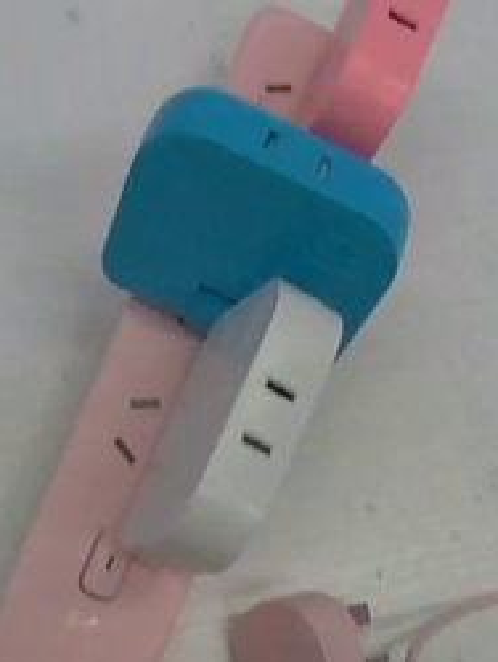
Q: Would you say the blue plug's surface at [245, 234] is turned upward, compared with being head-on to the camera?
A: No.
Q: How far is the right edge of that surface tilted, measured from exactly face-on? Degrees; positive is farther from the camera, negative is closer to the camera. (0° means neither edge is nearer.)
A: -17
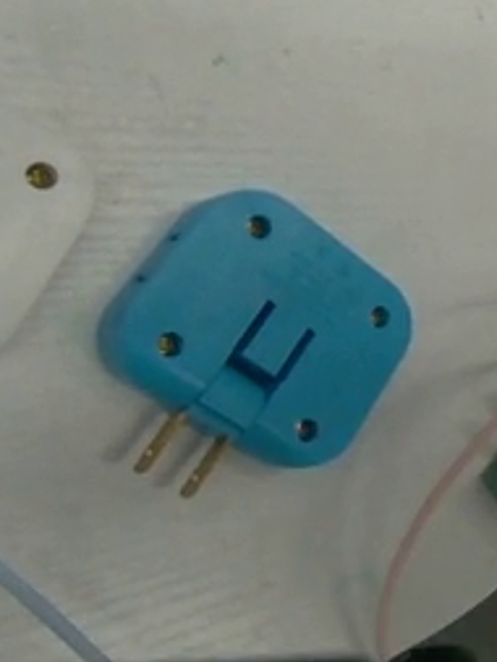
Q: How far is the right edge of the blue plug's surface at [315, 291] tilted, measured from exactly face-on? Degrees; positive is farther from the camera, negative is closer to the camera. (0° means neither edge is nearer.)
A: 26
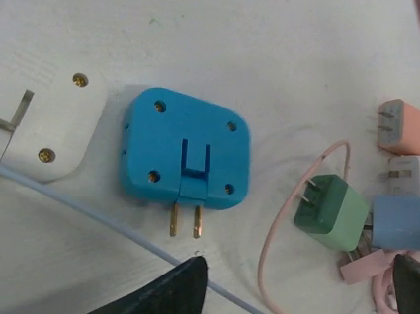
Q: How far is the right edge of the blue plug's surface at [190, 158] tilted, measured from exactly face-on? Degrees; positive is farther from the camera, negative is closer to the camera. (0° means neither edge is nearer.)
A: 26
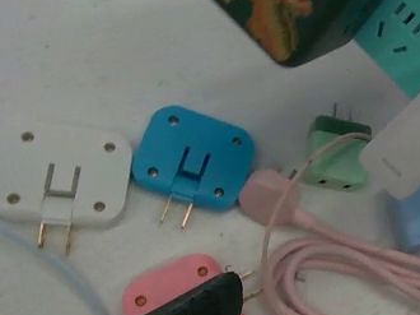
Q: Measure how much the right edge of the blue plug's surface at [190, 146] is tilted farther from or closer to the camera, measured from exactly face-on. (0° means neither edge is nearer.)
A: Farther from the camera by 1 degree.
